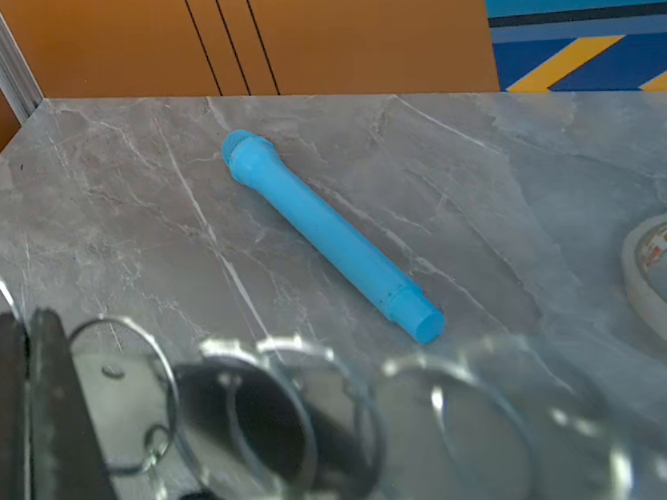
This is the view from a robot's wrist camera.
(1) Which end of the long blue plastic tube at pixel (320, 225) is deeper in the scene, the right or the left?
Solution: The left end
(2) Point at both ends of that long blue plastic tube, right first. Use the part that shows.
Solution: (438, 335) and (227, 137)
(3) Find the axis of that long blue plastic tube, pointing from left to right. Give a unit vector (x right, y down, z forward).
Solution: (0.61, 0.58, -0.55)
